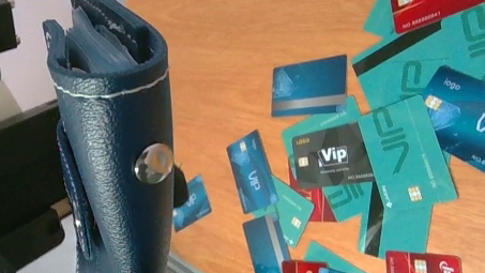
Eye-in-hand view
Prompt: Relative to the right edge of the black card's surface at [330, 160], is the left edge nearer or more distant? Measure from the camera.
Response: More distant.

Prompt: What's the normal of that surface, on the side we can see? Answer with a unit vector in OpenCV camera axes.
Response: (-0.70, -0.04, -0.71)

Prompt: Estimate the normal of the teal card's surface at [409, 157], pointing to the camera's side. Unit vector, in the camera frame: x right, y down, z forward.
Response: (-0.68, -0.03, -0.73)

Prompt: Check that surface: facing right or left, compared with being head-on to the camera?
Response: Left.

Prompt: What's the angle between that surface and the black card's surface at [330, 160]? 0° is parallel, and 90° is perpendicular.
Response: 2°.

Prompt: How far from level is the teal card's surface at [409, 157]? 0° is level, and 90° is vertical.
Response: 1°.

